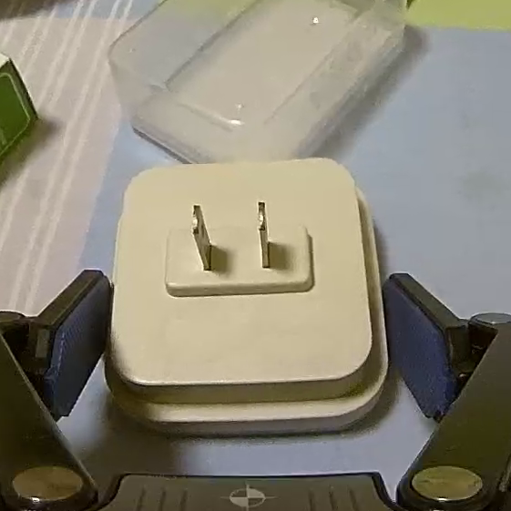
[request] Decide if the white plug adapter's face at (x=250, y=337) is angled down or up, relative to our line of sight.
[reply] Up
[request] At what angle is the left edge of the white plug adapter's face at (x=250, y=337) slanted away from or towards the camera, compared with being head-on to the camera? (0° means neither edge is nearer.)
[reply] Away from the camera by 4 degrees
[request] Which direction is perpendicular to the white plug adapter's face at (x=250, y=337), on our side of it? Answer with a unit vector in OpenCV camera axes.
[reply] [-0.07, -0.45, -0.89]
